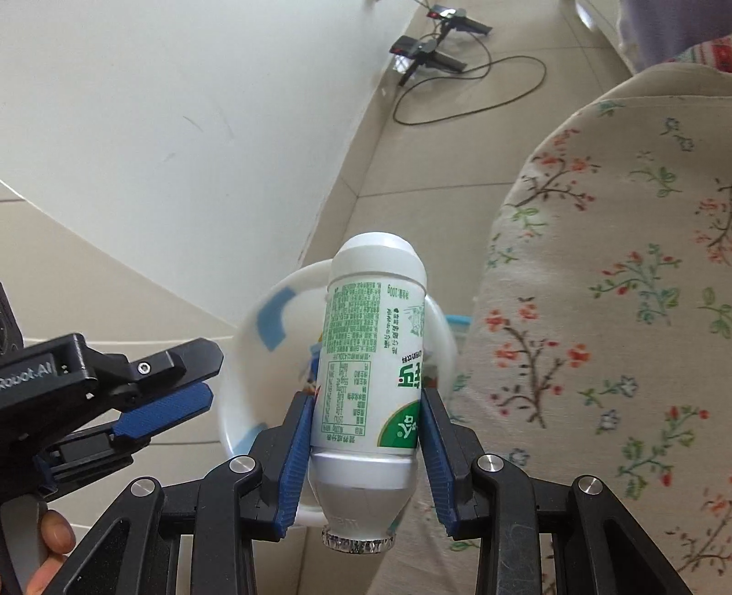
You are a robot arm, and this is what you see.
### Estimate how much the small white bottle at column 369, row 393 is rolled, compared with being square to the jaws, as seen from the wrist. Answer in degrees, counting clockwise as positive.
6

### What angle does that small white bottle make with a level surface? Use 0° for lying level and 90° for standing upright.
4 degrees

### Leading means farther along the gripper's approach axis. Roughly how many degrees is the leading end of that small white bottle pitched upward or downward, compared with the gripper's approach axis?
Up by 57 degrees

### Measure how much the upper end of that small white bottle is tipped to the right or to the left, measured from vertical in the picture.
Right by 5 degrees

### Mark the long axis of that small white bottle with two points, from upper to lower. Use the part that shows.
column 383, row 232 and column 354, row 552

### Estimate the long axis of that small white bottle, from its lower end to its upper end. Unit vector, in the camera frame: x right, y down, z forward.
[0.09, -0.94, 0.34]

